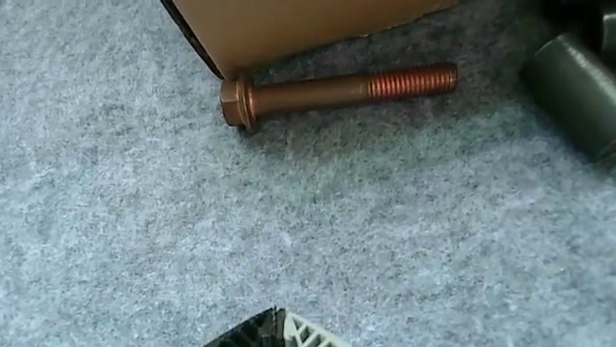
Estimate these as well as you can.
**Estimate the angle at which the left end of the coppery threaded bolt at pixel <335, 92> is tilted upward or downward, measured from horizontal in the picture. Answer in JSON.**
{"direction": "down", "degrees": 7}

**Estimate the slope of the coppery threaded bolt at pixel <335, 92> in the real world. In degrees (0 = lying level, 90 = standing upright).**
3°

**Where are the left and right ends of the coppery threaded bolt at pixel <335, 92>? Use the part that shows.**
<221, 107> and <457, 76>

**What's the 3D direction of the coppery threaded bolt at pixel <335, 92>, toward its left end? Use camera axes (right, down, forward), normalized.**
[-0.99, 0.11, 0.07]

